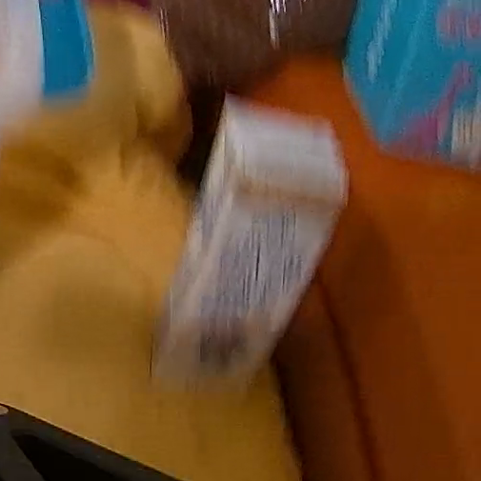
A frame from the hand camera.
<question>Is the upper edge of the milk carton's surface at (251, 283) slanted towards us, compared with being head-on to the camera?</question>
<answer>Yes</answer>
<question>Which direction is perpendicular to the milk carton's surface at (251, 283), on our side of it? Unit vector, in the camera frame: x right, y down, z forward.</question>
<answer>x=0.05, y=0.65, z=-0.76</answer>
